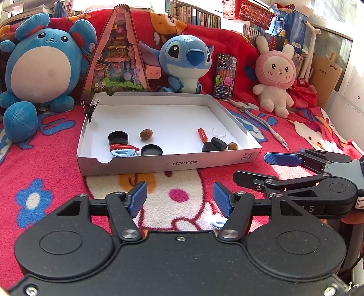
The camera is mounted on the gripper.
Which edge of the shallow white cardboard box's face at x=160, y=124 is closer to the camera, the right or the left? Left
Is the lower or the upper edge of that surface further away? Upper
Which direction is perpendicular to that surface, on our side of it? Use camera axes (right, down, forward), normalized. (0.20, -0.77, -0.61)
